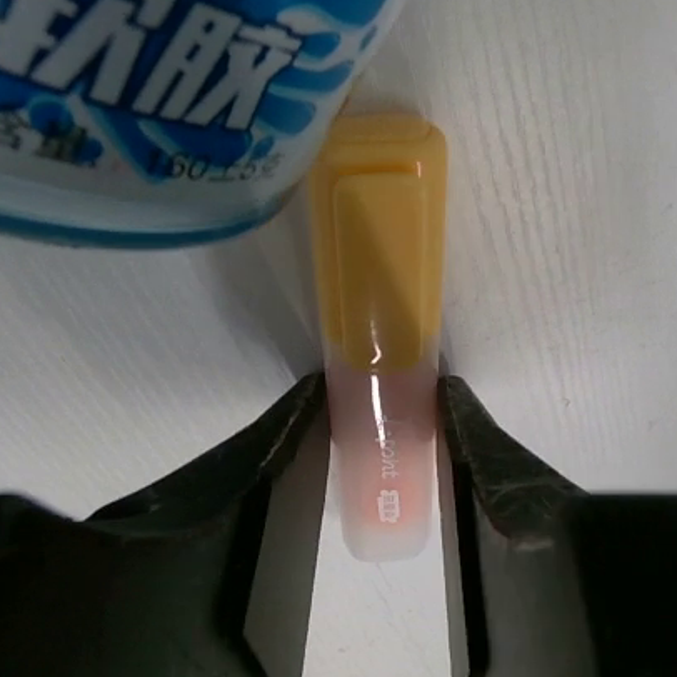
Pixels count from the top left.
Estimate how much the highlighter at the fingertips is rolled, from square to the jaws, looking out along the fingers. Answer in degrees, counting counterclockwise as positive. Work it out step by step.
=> Ends: upper 372,115; lower 387,560
Axis, lower to upper (right, down, forward): (-0.06, -0.80, -0.60)
Fingers: (0.07, -0.80, 0.60)
Result: 0
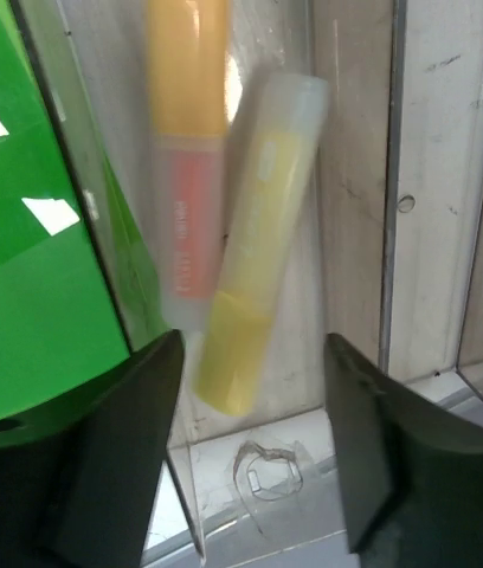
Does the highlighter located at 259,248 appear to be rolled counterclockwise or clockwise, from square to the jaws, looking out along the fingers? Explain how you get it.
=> Ends: upper 301,74; lower 220,412
Axis, lower to upper (right, down, forward): (0.21, -0.92, -0.34)
Fingers: (0.05, -0.77, 0.64)
Result: clockwise
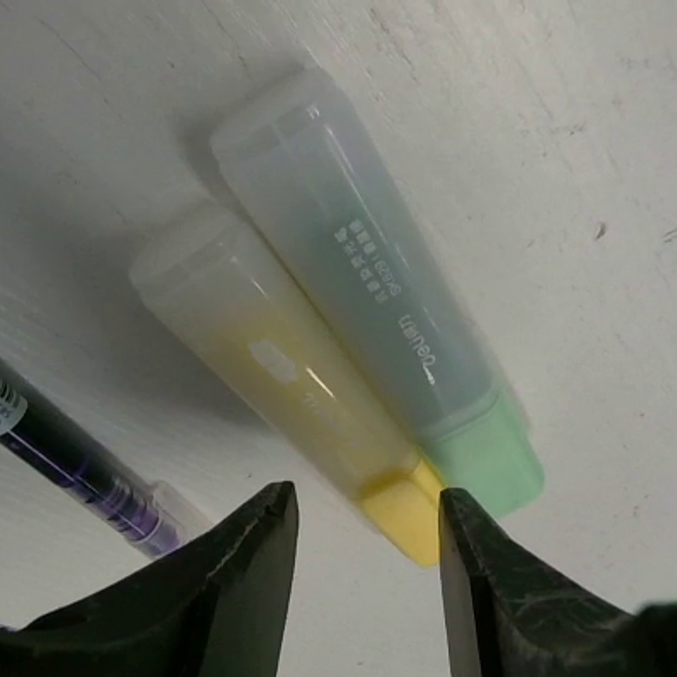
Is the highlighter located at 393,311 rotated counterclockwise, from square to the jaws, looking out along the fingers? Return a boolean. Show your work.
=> Ends: upper 260,95; lower 515,510
Axis, lower to upper (right, down, forward): (-0.50, -0.72, -0.48)
Fingers: (0.06, -0.70, 0.72)
Result: true
